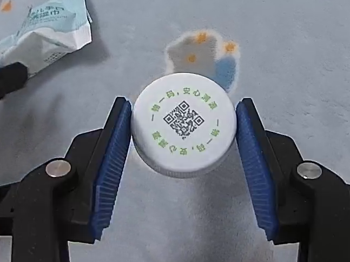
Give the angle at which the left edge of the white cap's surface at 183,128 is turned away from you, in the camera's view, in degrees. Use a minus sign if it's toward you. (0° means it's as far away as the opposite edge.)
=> -1
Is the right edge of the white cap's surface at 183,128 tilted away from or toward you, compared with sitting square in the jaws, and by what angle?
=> 1 deg away
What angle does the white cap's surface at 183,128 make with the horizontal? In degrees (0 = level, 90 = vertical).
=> 22 deg
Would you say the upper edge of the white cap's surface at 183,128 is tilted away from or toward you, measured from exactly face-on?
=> Away
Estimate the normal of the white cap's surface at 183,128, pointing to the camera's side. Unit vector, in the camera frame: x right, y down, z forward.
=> x=0.00, y=-0.25, z=-0.97
